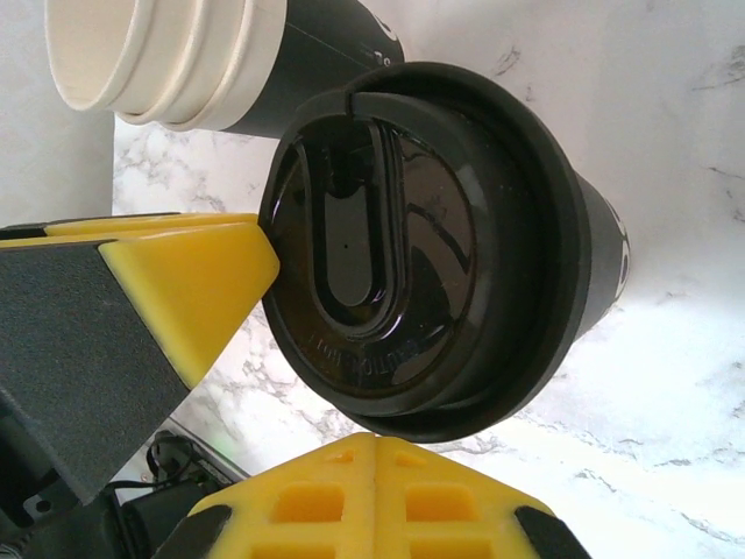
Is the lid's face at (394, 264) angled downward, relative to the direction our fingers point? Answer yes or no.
No.

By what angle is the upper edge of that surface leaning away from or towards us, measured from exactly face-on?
Towards by 5 deg.

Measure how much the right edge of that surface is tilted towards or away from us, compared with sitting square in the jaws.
Towards by 39 deg.

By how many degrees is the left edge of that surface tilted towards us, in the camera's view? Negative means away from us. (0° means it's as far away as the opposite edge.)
-37

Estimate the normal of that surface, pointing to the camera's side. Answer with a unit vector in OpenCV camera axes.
x=-0.64, y=0.09, z=-0.76

